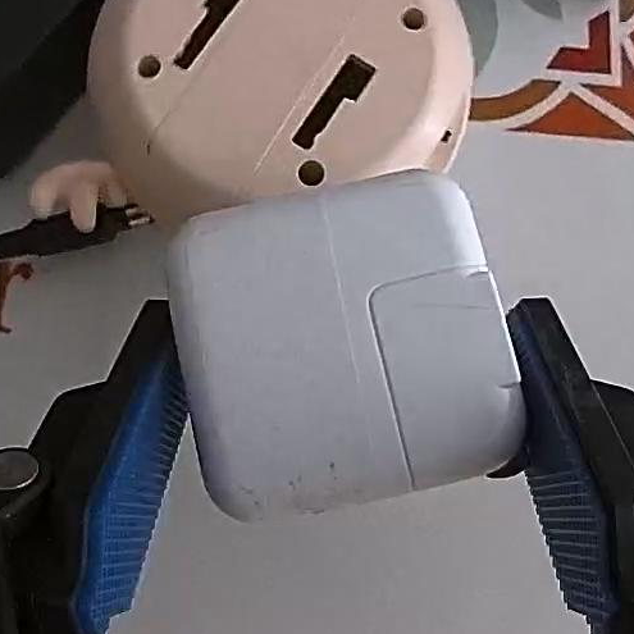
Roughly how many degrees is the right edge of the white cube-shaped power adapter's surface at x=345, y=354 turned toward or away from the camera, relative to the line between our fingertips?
0 degrees

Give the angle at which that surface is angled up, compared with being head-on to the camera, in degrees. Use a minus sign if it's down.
7

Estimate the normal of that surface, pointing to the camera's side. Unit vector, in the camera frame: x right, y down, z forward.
(-0.04, -0.16, -0.99)

